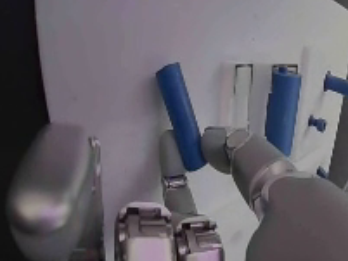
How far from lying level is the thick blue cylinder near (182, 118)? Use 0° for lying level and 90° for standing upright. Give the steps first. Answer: Ends: lower (198, 169); upper (167, 65)
Axis, upper to lower (right, down, forward): (0.36, 0.92, 0.16)
Up: (0.52, 0.25, -0.82)
Result: 16°
